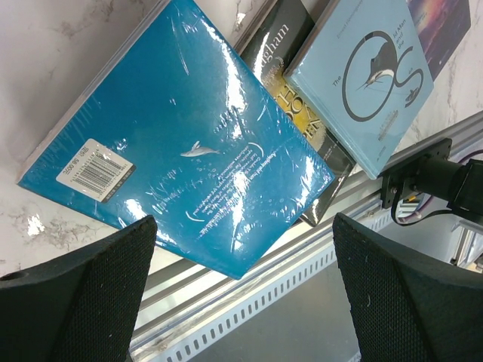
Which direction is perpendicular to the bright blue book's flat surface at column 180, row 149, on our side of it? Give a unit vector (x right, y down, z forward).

(0.43, 0.47, -0.77)

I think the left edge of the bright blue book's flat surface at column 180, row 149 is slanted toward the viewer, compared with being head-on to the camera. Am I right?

yes

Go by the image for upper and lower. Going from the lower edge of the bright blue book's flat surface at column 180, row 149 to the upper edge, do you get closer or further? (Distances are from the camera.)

closer

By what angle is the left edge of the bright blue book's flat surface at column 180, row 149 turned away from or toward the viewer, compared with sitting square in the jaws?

26° toward

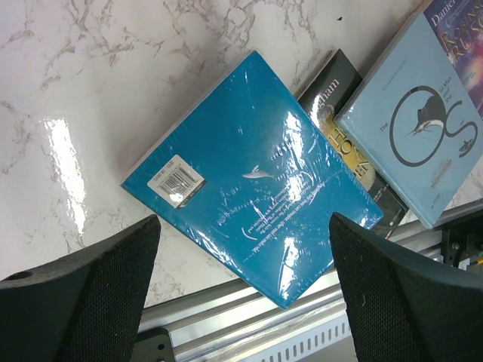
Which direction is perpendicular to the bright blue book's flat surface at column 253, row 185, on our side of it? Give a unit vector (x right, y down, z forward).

(0.24, 0.31, -0.92)

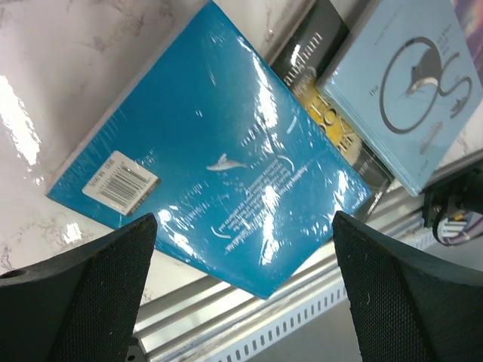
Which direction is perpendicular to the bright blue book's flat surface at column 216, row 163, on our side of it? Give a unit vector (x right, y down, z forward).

(0.34, 0.44, -0.83)

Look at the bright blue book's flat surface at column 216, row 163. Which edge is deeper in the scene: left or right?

right

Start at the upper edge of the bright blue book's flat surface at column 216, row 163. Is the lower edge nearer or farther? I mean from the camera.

farther

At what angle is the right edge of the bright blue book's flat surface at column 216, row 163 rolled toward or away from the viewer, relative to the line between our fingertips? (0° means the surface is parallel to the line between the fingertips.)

21° away

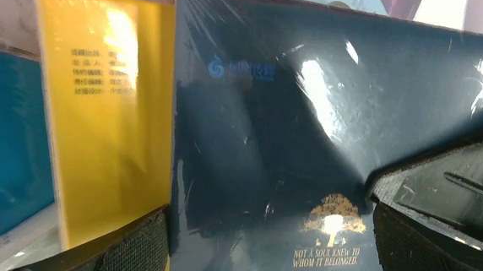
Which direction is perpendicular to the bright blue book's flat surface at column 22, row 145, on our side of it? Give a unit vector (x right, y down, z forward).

(0.57, 0.20, -0.79)

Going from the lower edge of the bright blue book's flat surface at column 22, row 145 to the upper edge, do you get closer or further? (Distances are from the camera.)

closer

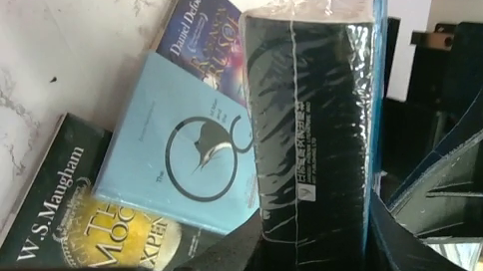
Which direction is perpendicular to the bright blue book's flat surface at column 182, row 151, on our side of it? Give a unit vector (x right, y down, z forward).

(0.67, -0.14, -0.73)

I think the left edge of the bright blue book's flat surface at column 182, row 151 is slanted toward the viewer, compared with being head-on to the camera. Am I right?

yes

